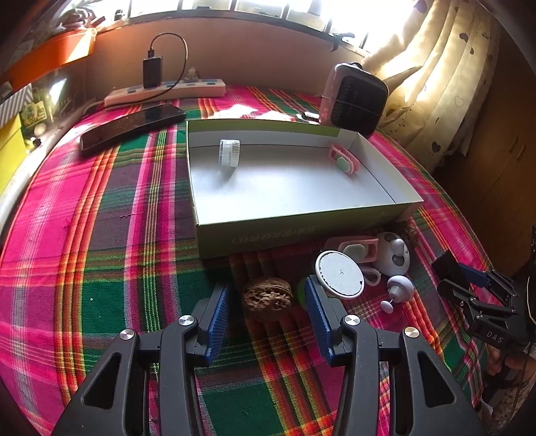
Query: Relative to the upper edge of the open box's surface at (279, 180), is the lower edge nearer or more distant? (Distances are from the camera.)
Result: Nearer.
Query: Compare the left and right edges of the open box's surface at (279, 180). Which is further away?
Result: Right.
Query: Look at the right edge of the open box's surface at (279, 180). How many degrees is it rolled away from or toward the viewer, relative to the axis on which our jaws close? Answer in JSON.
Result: {"direction": "away", "degrees": 11}
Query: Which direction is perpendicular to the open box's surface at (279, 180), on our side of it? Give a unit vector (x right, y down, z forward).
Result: [0.21, -0.64, -0.74]
